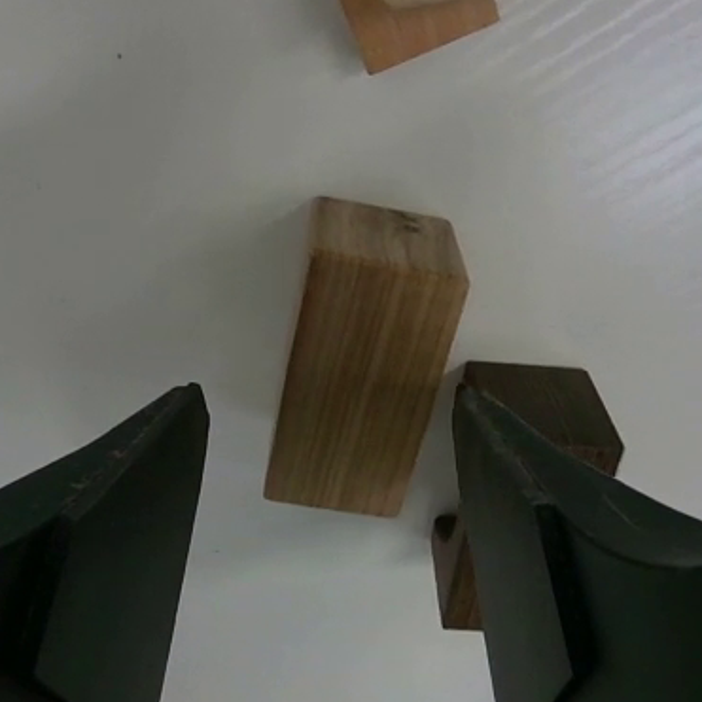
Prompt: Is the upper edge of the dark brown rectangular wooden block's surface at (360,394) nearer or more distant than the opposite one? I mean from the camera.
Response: nearer

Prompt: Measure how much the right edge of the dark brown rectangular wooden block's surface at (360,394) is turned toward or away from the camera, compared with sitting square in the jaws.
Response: away by 1°

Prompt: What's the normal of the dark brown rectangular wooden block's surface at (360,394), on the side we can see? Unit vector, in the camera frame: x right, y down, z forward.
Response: (0.01, 0.52, -0.85)

